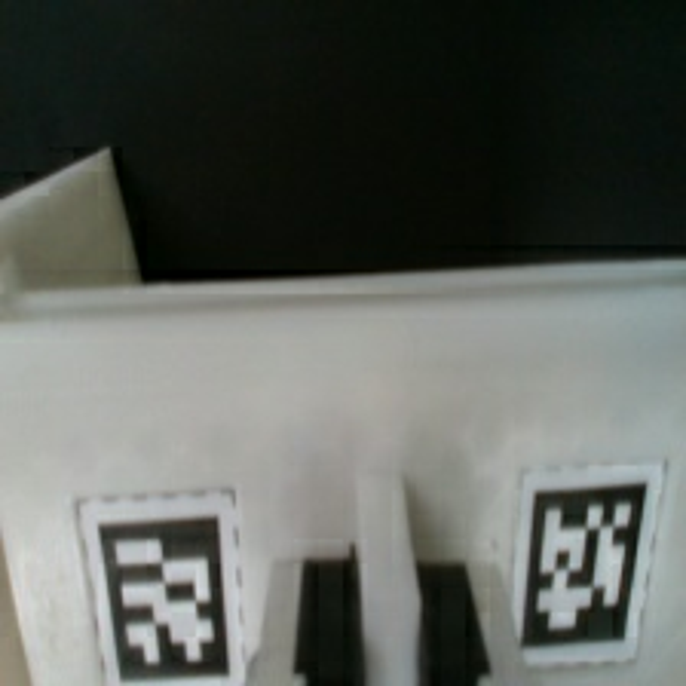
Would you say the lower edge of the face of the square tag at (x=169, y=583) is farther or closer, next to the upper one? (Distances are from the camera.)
farther
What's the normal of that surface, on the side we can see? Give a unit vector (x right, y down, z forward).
x=0.04, y=0.36, z=-0.93
